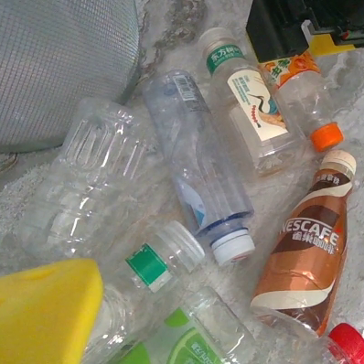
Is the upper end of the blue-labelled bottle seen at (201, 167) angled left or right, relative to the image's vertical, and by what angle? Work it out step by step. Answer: Ends: upper (165, 73); lower (236, 260)
Result: 21 deg left
